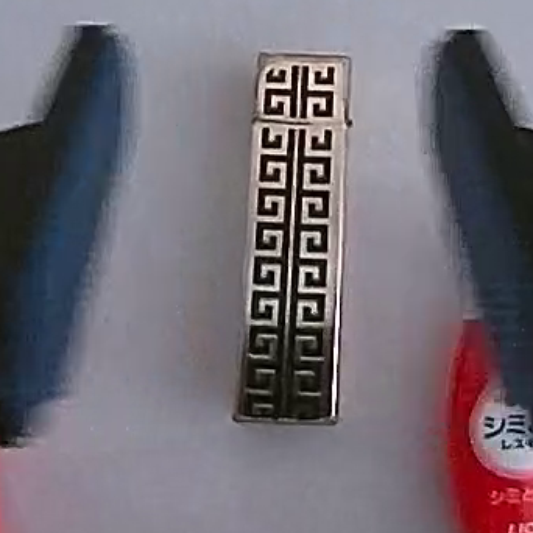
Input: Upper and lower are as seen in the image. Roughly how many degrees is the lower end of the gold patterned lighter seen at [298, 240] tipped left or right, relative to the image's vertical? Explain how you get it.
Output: Ends: lower [289, 424]; upper [306, 53]
Result: left by 3 deg
